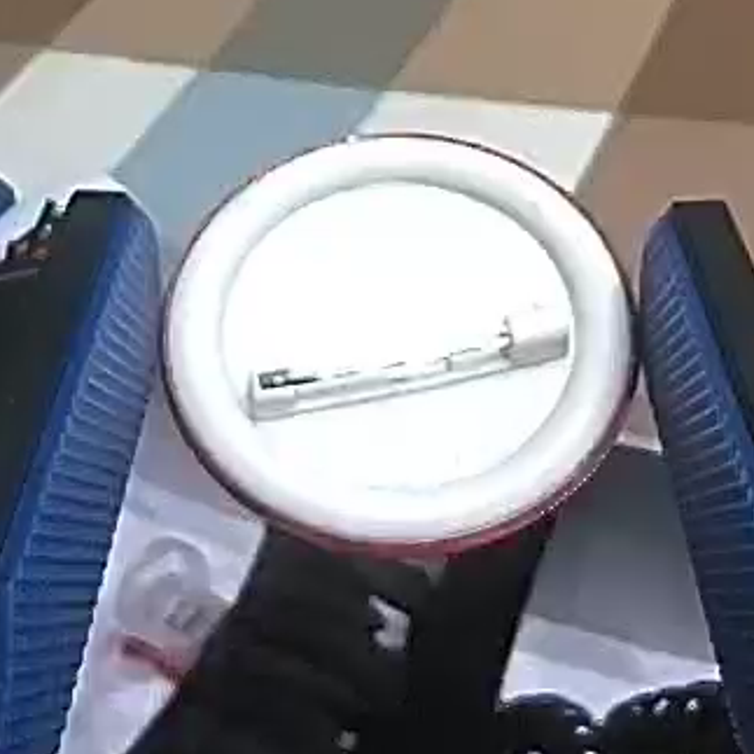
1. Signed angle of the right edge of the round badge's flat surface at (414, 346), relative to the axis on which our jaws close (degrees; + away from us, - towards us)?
-2
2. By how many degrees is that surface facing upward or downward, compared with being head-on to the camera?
upward by 18°
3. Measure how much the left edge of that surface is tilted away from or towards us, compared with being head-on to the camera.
away from us by 1°
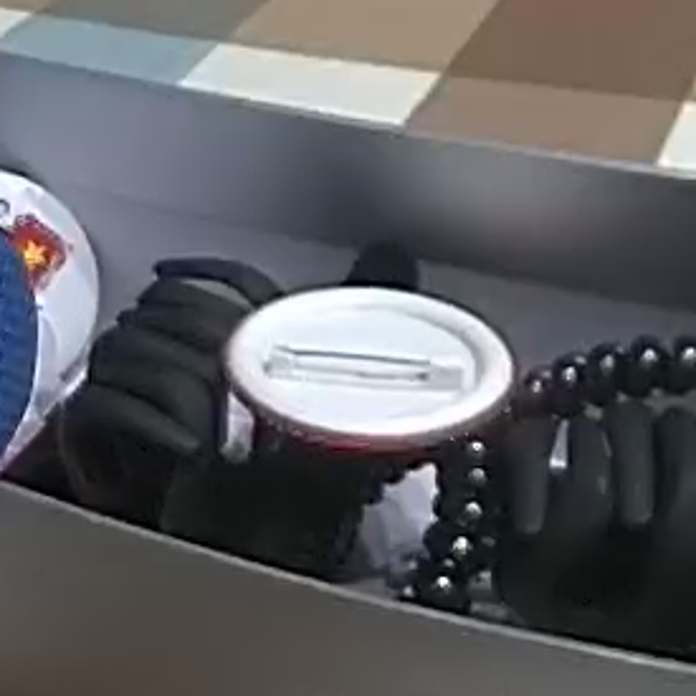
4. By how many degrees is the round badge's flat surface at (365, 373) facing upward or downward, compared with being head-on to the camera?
upward by 53°
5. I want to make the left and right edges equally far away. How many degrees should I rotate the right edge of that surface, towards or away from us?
turn it towards us by 3°
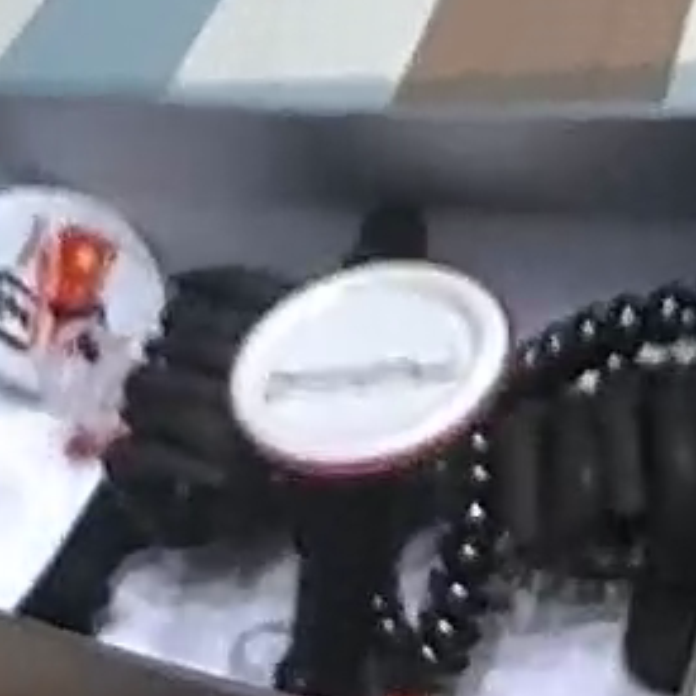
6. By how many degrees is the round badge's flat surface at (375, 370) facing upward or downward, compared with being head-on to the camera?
upward by 42°
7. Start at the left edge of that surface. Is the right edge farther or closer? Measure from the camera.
closer
